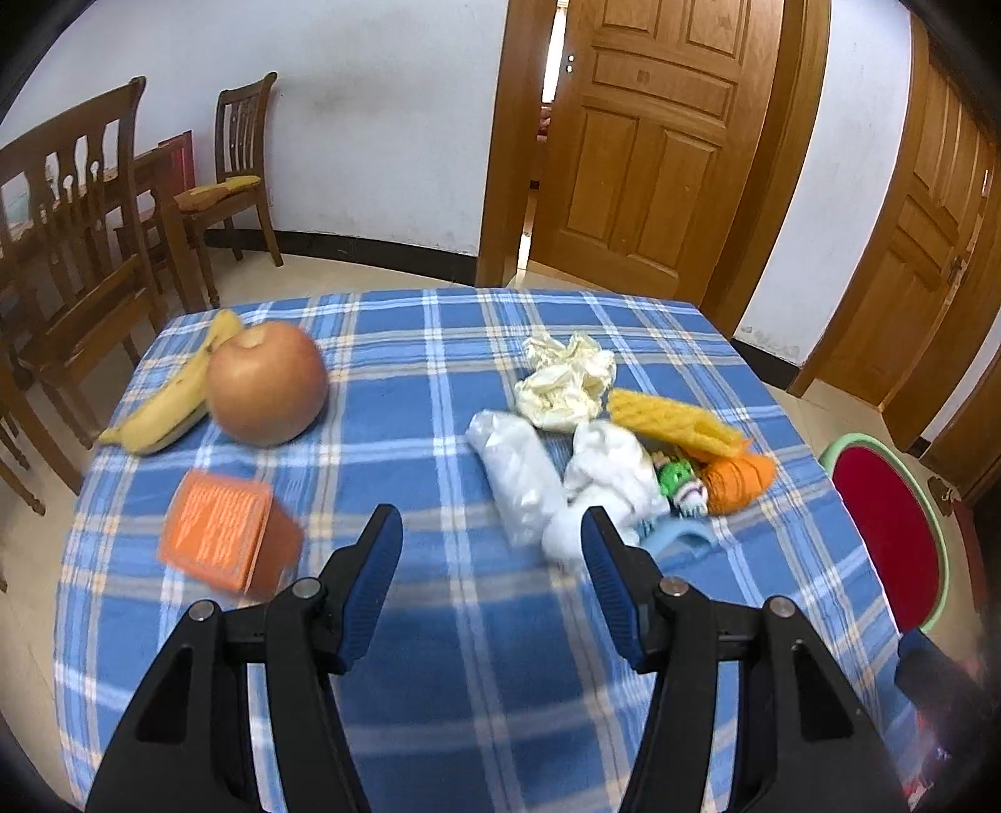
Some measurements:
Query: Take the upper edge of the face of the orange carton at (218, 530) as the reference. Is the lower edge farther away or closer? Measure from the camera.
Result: Closer
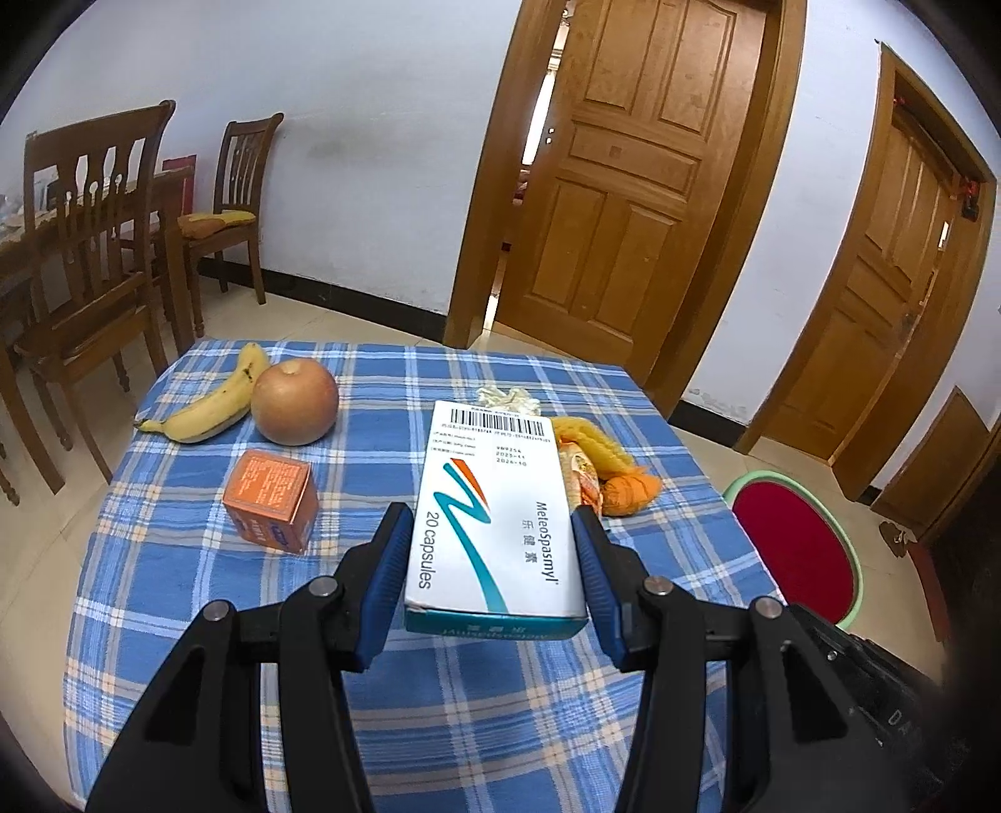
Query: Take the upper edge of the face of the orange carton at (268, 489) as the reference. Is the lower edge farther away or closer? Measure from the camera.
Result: Closer
